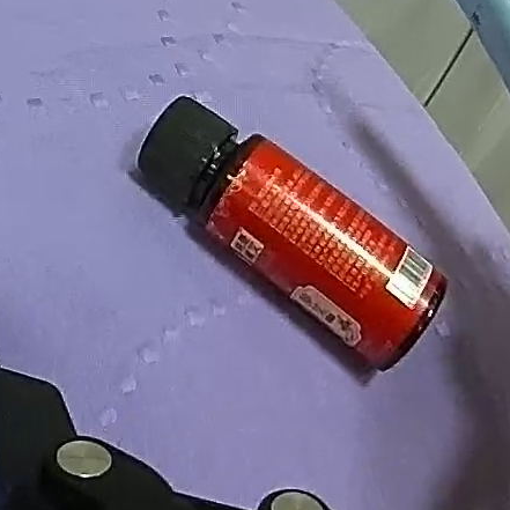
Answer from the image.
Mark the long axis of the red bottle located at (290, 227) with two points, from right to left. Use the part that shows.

(420, 336) and (154, 123)

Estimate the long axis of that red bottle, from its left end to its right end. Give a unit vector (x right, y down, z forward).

[0.79, 0.61, -0.09]

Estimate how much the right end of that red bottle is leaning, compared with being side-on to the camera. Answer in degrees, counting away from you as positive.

-4

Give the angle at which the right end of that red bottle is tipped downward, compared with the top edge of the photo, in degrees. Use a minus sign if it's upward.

39

